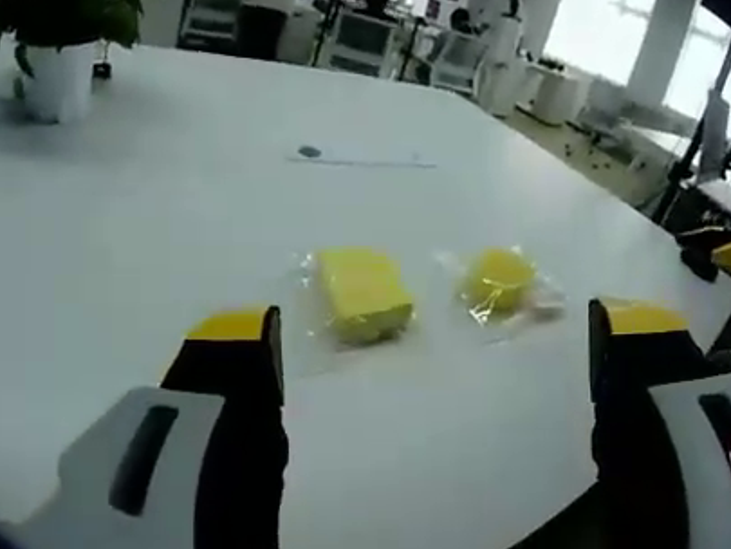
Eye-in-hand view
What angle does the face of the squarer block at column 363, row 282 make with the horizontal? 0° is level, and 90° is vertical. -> 1°
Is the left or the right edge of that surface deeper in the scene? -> The right edge
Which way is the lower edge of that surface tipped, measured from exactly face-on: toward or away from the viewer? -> Toward the viewer
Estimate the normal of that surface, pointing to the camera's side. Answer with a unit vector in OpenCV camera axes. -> (0.23, -0.72, -0.65)
